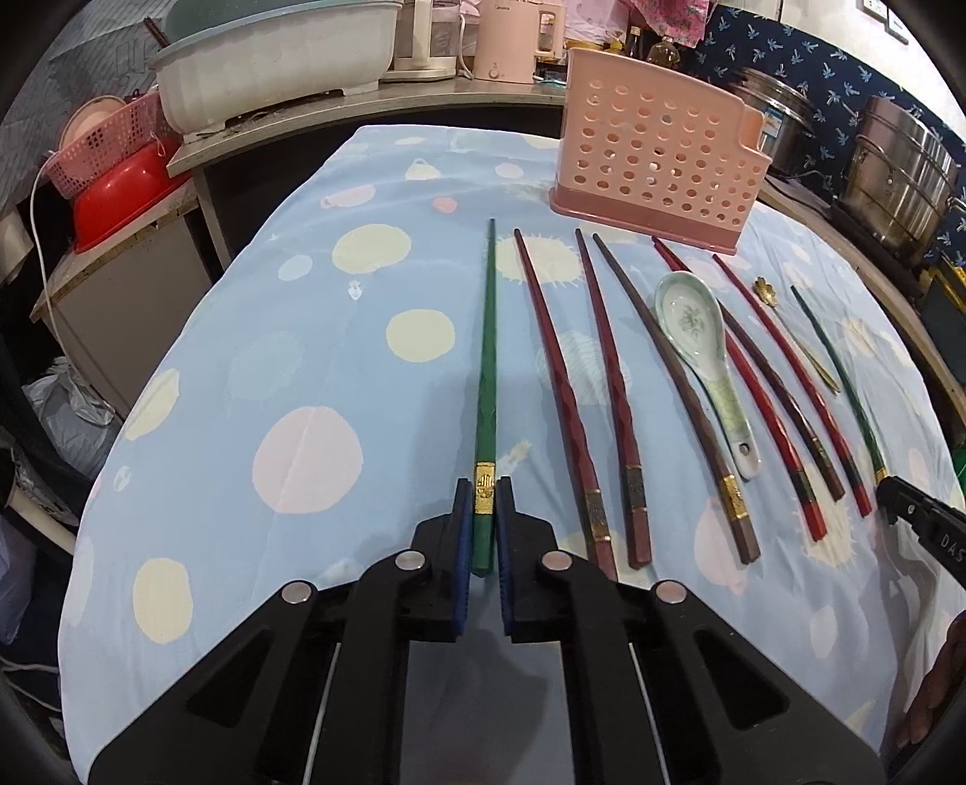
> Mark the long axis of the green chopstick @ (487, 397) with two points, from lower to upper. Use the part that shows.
(481, 576) and (492, 218)
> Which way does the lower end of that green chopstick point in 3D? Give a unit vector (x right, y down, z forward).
x=-0.03, y=0.76, z=-0.65
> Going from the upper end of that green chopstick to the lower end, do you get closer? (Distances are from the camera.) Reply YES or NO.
YES
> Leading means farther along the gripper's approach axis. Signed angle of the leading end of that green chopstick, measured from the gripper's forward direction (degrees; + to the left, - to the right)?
-2
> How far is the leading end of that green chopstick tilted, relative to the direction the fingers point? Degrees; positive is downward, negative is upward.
-34
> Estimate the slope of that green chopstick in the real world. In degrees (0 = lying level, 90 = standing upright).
2°.
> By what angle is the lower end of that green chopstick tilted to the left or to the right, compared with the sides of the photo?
To the left by 2°.
